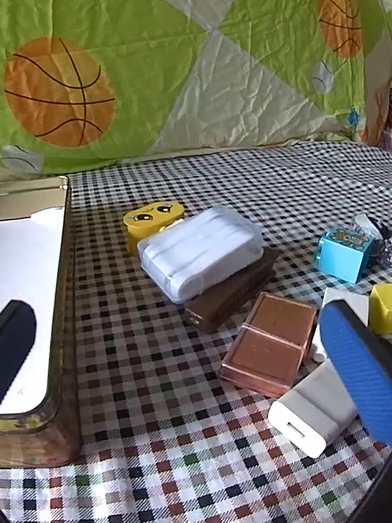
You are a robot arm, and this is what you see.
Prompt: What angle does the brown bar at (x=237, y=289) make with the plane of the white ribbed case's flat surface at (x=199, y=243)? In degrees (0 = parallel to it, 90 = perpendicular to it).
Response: 14°

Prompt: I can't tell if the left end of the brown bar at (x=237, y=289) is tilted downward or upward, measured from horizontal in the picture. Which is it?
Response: down

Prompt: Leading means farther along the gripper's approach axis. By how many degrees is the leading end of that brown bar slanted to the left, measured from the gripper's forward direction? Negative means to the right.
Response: -47

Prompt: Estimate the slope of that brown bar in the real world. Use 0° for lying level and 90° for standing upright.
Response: 0°

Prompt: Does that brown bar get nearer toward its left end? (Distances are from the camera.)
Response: yes

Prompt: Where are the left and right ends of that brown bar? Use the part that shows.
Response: (x=191, y=324) and (x=282, y=253)

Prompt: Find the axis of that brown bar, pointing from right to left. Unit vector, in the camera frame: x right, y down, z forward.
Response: x=-0.68, y=0.41, z=-0.61

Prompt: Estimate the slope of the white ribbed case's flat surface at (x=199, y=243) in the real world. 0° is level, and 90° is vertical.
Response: 15°

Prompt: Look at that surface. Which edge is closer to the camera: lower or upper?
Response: the lower edge

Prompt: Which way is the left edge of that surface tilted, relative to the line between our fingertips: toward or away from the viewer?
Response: away

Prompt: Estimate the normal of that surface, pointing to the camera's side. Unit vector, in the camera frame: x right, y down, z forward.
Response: x=-0.12, y=-0.67, z=-0.73

